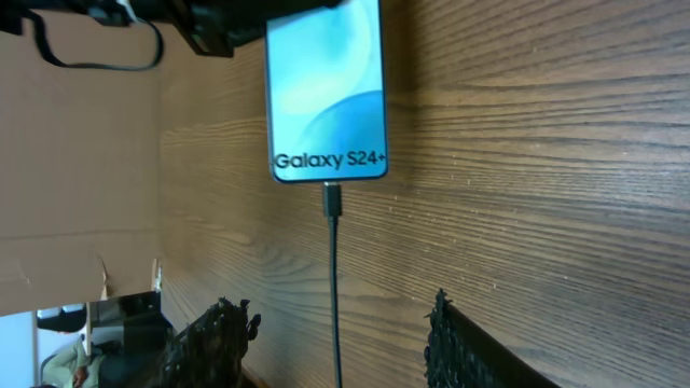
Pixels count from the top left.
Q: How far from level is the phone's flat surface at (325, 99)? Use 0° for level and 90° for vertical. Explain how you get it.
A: Normal (right, down, forward): x=0.11, y=-0.01, z=-0.99
Up: x=-0.74, y=0.02, z=-0.67
Result: 54 degrees.
